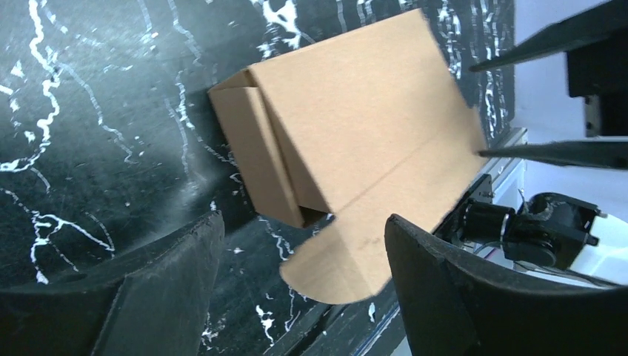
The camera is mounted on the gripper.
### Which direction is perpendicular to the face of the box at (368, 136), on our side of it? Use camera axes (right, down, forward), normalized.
[0.54, -0.21, -0.82]

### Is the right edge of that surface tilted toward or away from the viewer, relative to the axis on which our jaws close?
away from the viewer

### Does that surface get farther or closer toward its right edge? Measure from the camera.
farther

